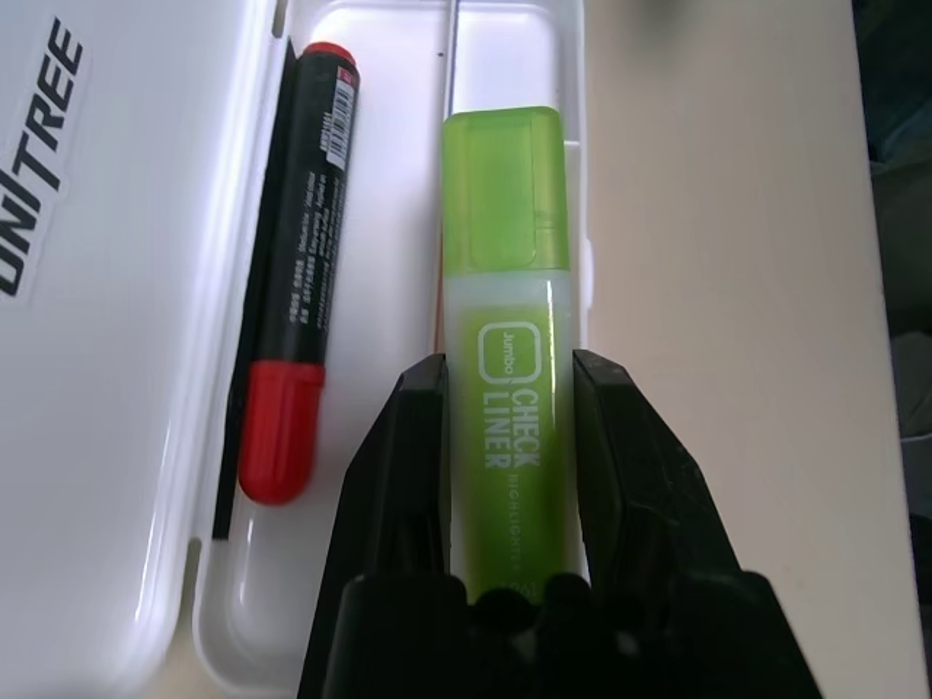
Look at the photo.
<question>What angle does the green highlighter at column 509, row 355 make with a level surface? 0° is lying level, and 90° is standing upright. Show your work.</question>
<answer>Ends: lower column 519, row 602; upper column 499, row 109
Axis, upper to lower (right, down, forward): x=0.03, y=0.99, z=-0.11
Up: x=0.04, y=-0.26, z=-0.96
Result: 9°</answer>
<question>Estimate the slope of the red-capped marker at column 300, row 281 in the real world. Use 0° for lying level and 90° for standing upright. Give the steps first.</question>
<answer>Ends: lower column 271, row 504; upper column 332, row 44
Axis, upper to lower (right, down, forward): x=-0.05, y=0.97, z=-0.24
Up: x=0.04, y=-0.26, z=-0.96
Result: 1°</answer>
